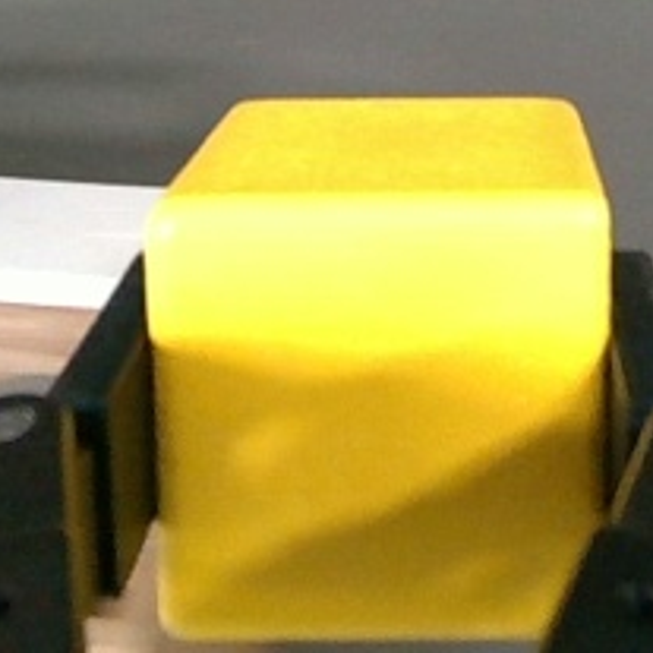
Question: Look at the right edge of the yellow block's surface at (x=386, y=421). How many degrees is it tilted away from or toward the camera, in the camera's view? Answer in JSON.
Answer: {"direction": "toward", "degrees": 3}

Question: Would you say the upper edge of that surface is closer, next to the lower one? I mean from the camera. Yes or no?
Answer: yes

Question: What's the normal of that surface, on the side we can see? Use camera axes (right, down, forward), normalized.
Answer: (-0.10, 0.36, -0.93)

